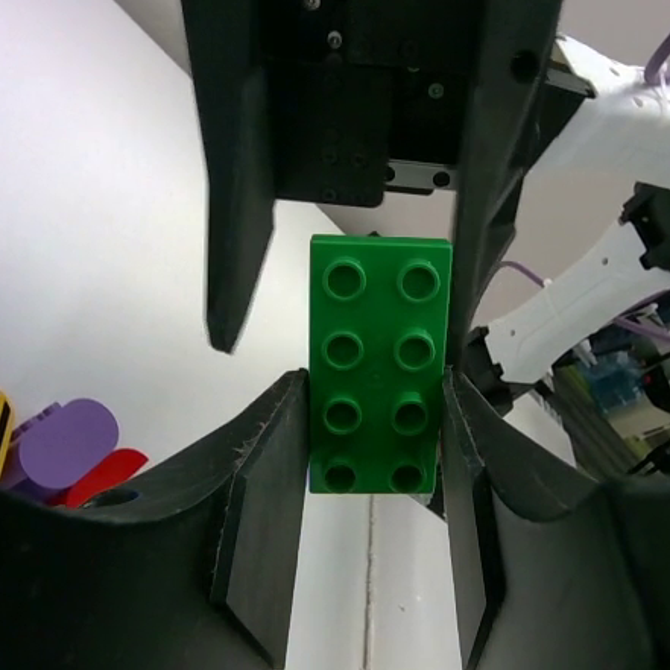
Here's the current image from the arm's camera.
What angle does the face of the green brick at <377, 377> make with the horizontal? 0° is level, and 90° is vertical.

69°.

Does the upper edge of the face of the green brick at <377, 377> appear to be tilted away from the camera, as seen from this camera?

No.

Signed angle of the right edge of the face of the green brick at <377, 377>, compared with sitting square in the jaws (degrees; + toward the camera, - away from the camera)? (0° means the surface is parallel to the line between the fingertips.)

-4

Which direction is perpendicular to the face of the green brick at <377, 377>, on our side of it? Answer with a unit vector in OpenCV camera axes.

[-0.04, 0.23, -0.97]

